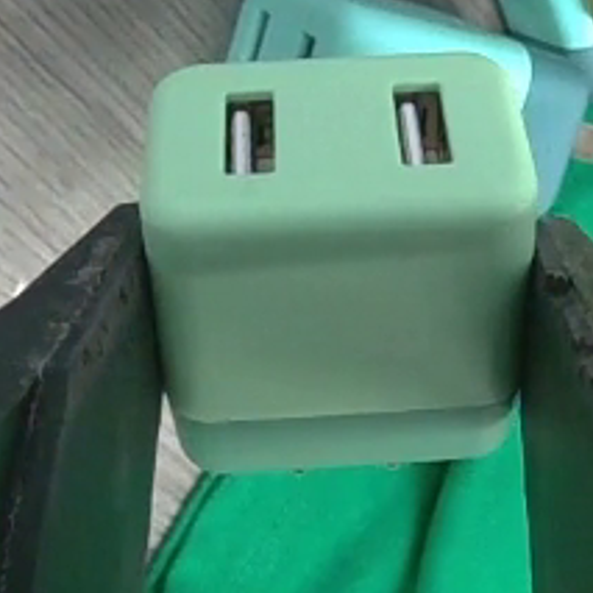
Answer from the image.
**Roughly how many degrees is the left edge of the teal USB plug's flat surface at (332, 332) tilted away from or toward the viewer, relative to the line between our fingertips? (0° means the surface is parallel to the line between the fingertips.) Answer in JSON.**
{"direction": "toward", "degrees": 3}

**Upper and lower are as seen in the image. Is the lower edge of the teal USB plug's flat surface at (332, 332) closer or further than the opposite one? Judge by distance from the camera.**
Further.

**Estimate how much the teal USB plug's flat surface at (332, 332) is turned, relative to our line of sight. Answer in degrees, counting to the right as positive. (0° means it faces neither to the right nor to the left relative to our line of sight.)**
4

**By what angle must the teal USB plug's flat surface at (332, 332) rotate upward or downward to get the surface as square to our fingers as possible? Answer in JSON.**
{"turn": "down", "degrees": 13}

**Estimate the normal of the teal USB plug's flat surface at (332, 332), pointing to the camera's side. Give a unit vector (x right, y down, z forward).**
[0.02, 0.72, -0.69]

